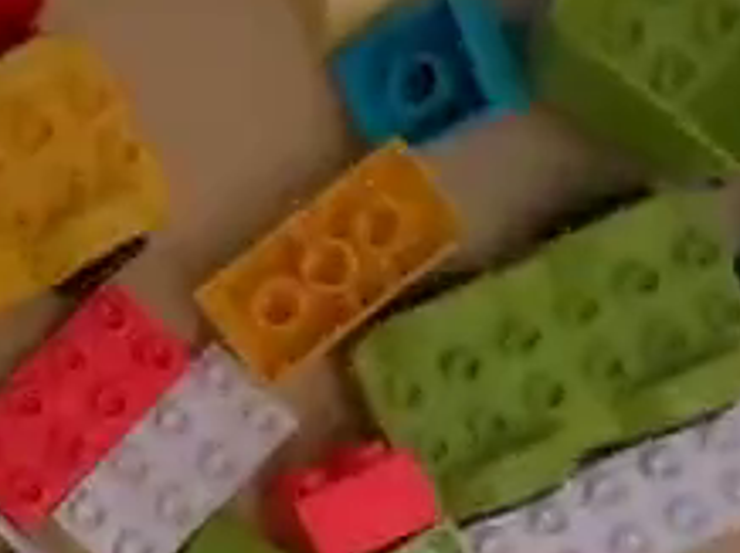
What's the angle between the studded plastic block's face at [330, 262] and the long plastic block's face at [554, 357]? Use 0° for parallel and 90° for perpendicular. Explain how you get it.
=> Normal (right, down, forward): [0.31, -0.16, -0.94]
Other normal: [0.36, -0.09, -0.93]
Result: 5°
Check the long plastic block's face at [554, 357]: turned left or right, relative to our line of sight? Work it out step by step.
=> Normal (right, down, forward): [0.36, -0.09, -0.93]
Result: right
